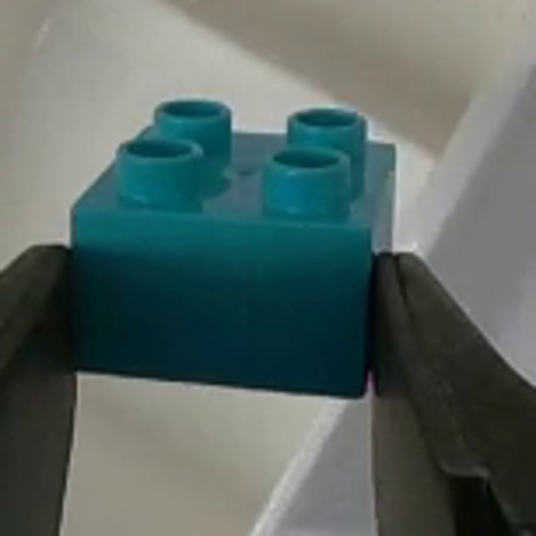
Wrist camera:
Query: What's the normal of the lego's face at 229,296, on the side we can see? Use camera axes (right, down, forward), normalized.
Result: [-0.08, 0.33, -0.94]
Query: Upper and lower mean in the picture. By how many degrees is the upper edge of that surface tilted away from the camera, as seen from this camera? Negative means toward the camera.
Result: -21
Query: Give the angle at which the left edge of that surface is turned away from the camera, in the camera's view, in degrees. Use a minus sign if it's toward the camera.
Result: 6
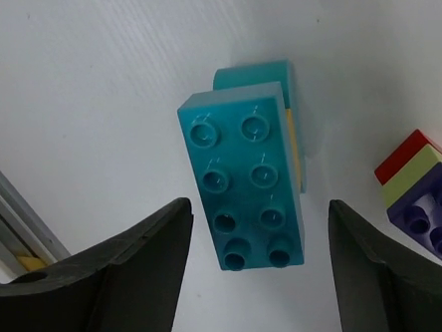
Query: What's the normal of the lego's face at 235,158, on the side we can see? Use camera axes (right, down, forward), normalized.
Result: [-0.17, 0.42, -0.89]
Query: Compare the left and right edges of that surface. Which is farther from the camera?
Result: left
